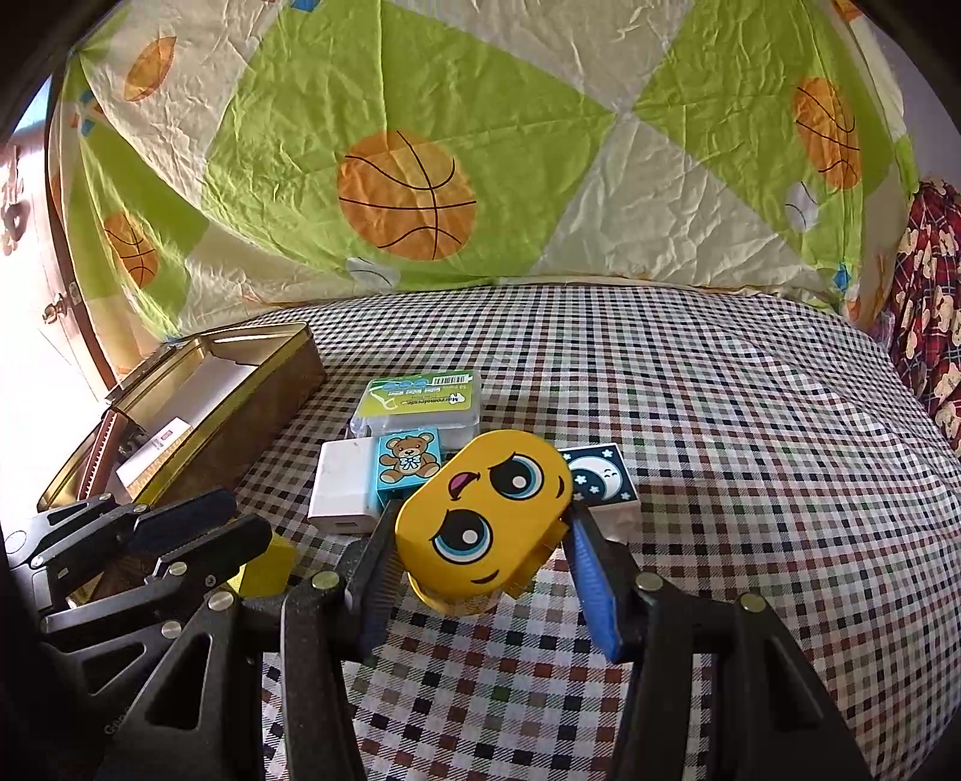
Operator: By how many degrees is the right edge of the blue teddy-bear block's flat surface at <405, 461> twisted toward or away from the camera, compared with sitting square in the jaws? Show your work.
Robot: Normal (right, down, forward): [-0.10, -0.83, -0.55]
Line between the fingertips: [1.00, 0.00, -0.01]
Result: Toward the camera by 6 deg.
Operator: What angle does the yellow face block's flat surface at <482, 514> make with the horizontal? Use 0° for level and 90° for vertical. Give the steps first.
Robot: Normal (right, down, forward): [0.04, -0.70, -0.72]
Up: [-0.10, -0.81, -0.57]
Result: 14 deg.
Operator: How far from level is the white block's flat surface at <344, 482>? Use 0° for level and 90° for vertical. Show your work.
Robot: Normal (right, down, forward): [-0.12, -0.71, -0.70]
Up: [-0.10, -0.81, -0.57]
Result: 10 deg.
